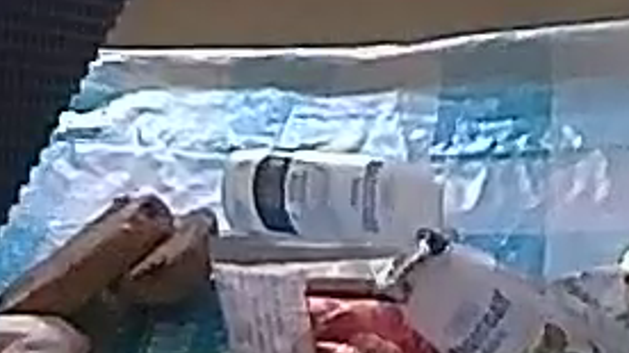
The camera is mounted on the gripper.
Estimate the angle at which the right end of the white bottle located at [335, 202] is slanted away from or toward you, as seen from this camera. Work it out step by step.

Ends: right [452, 209]; left [219, 193]
Axis, left to right (right, down, forward): (0.96, 0.04, -0.28)
Result: toward me by 15°

